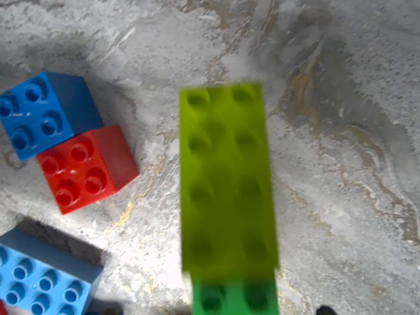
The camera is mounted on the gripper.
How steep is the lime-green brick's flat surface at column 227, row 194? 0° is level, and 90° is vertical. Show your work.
Normal (right, down, forward): x=-0.07, y=-0.19, z=-0.98
Up: x=-0.08, y=0.17, z=-0.98
Result: 21 deg
